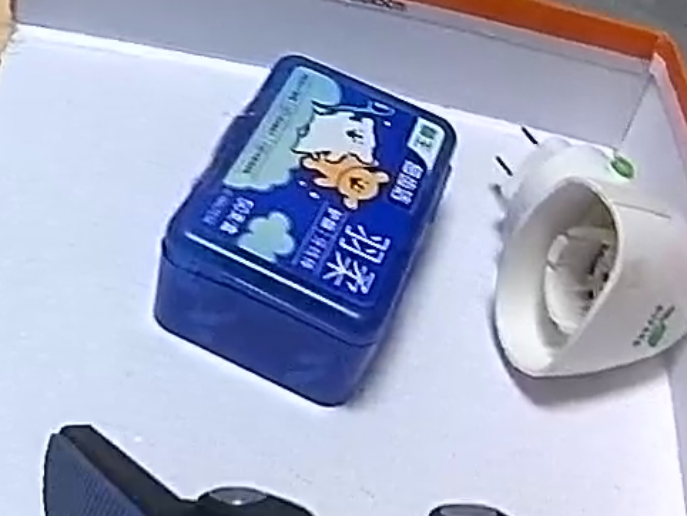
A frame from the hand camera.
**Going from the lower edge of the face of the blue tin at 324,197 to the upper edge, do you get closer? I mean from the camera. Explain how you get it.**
Normal (right, down, forward): [0.28, -0.66, -0.70]
Result: Nope

